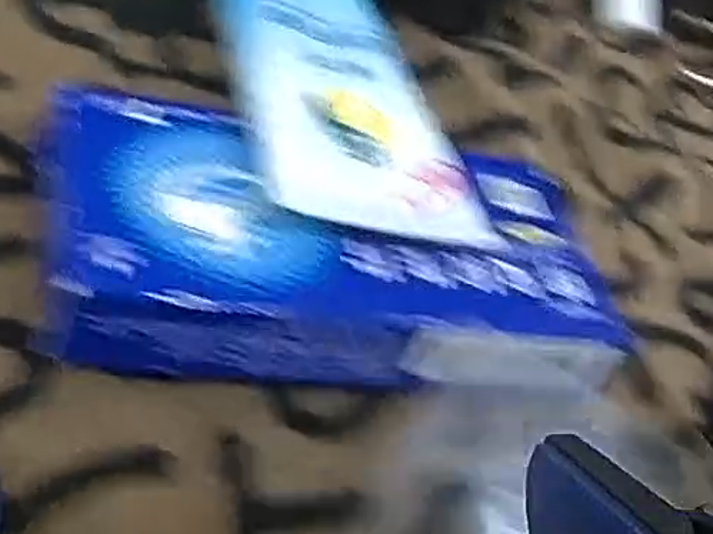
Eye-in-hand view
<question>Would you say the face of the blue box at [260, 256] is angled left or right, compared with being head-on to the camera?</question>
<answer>right</answer>
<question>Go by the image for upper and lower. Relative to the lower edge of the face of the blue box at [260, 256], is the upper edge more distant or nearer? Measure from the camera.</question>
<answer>more distant</answer>
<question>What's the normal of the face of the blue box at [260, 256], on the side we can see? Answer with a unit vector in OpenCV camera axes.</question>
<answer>[0.38, -0.64, -0.66]</answer>
